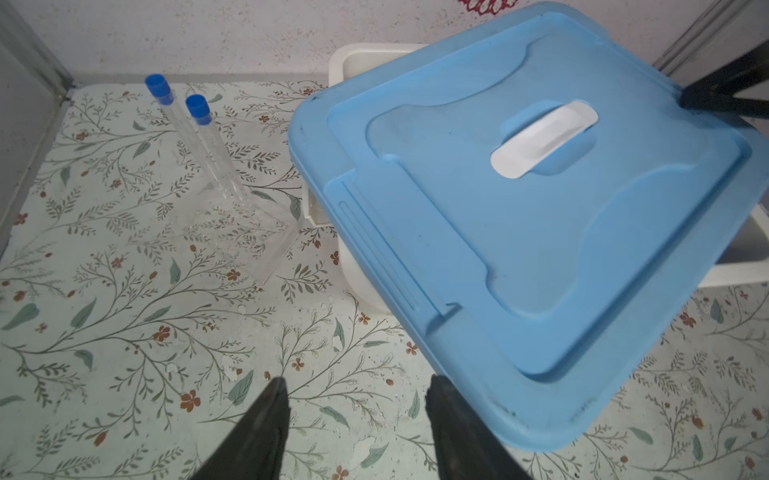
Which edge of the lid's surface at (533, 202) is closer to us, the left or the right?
Left

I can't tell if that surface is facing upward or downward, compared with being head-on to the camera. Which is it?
Up

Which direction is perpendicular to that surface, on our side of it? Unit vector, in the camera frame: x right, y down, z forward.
x=0.15, y=-0.43, z=-0.89

